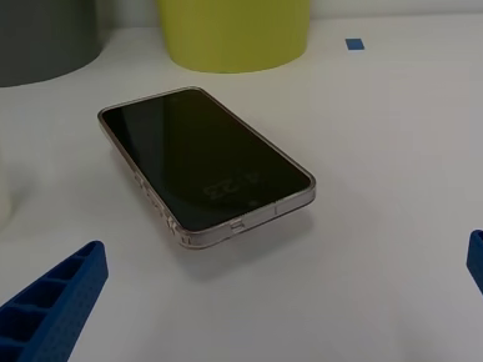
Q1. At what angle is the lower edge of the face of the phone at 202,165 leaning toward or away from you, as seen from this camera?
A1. 57° toward

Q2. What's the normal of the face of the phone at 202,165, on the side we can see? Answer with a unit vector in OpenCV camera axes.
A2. (-0.07, -0.82, -0.57)

